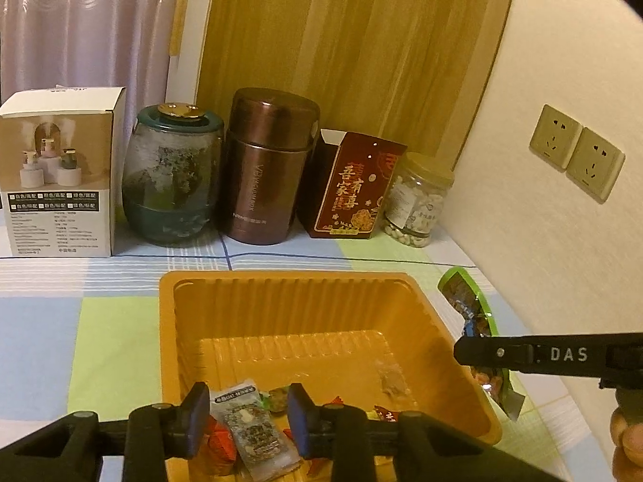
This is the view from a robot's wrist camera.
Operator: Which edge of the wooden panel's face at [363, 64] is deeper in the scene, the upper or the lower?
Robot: The lower edge.
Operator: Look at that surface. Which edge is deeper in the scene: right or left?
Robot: The right edge.
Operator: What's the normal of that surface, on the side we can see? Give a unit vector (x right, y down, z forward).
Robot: (0.38, 0.57, -0.72)
